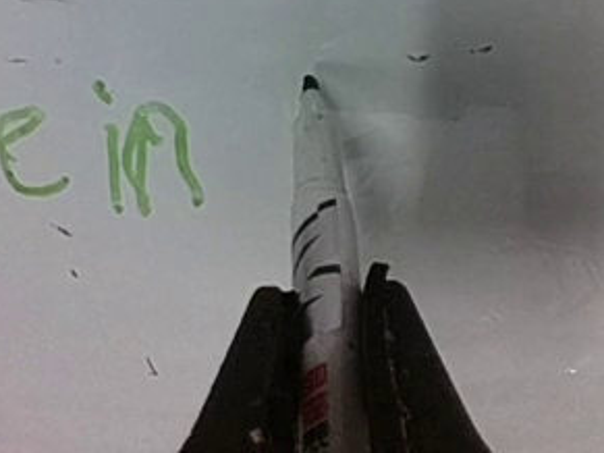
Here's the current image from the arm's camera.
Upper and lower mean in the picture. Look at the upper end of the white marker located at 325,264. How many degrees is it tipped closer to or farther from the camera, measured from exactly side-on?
58° farther
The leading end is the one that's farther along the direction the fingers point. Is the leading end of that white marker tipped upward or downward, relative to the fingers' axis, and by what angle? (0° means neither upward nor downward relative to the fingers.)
14° down
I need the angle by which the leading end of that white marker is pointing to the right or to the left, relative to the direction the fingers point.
3° left
